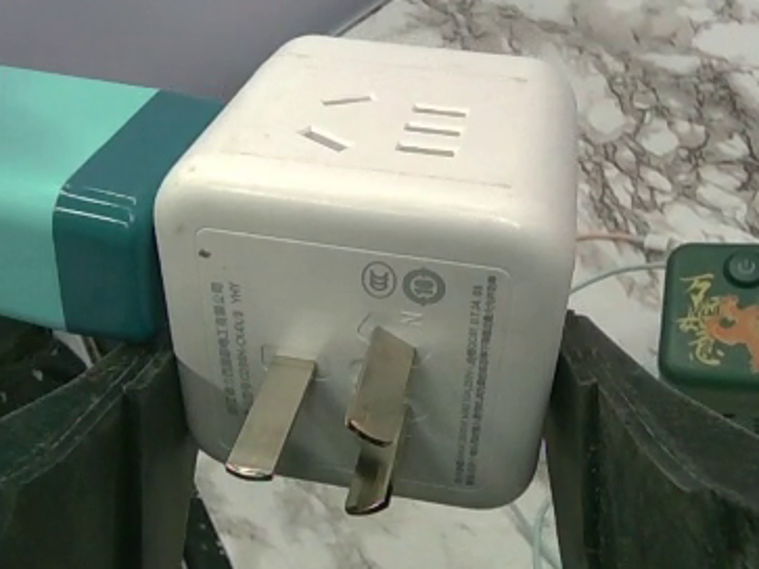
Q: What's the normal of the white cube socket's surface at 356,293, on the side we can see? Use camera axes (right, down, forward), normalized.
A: (-0.18, 0.57, -0.80)
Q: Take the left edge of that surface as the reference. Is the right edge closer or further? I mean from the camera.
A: closer
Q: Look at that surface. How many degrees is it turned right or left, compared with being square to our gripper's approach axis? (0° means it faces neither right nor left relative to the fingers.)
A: left by 10°
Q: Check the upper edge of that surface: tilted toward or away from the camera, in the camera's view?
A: toward the camera
